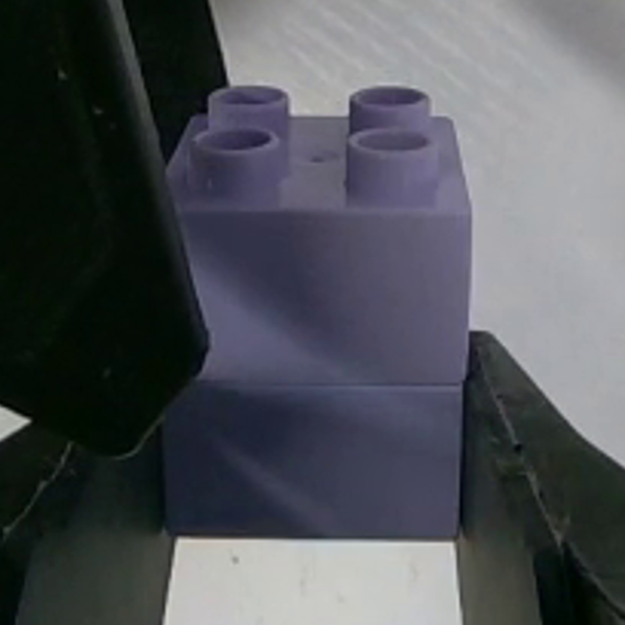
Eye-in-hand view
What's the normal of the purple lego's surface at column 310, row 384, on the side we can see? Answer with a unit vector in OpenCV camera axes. x=-0.09, y=0.40, z=-0.91
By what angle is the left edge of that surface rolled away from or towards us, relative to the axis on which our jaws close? Away by 3 degrees.
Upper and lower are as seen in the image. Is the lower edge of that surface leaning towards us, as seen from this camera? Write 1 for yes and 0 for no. 0
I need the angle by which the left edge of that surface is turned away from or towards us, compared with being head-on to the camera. Away by 6 degrees.
